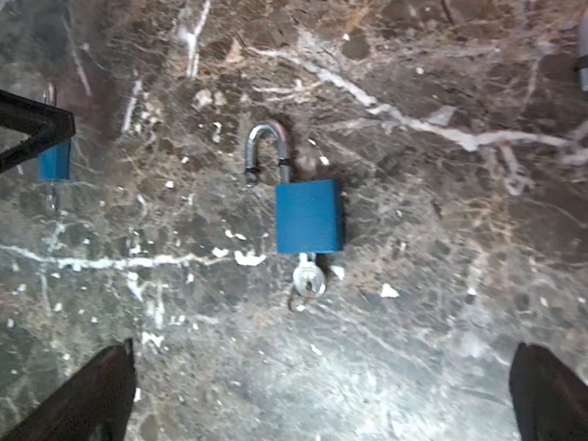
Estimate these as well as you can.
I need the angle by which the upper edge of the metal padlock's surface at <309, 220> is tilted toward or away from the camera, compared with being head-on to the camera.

2 deg toward

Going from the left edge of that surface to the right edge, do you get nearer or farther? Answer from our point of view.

Nearer

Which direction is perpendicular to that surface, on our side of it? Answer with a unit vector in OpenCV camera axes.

(-0.52, 0.03, -0.85)

